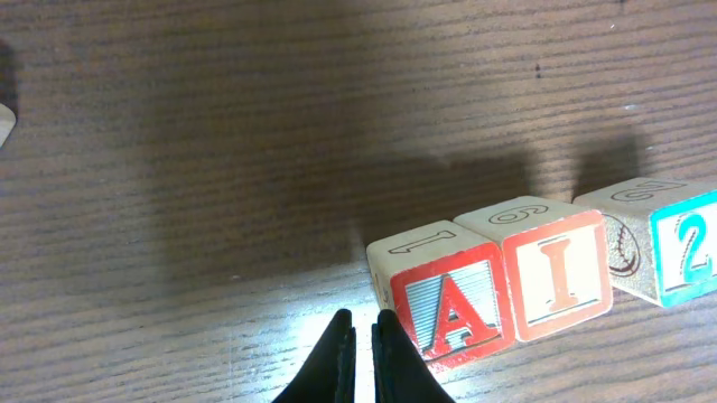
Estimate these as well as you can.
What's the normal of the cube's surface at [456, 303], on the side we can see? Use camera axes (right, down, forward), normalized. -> x=0.14, y=0.05, z=-0.99
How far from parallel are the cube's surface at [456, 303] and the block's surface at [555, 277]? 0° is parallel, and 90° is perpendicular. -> 2°
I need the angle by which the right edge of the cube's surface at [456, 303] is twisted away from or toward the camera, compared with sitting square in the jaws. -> Away by 9°
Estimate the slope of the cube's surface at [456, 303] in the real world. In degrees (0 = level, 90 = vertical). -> 5°
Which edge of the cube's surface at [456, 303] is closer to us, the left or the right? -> Left
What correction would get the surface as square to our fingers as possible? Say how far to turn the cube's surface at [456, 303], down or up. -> Turn it down by 23°
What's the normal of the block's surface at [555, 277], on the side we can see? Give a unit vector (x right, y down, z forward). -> x=0.17, y=0.08, z=-0.98
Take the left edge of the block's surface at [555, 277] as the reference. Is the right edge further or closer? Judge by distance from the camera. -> Further
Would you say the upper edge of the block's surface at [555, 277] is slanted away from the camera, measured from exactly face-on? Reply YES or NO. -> NO
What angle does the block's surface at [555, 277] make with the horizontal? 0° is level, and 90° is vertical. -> 3°
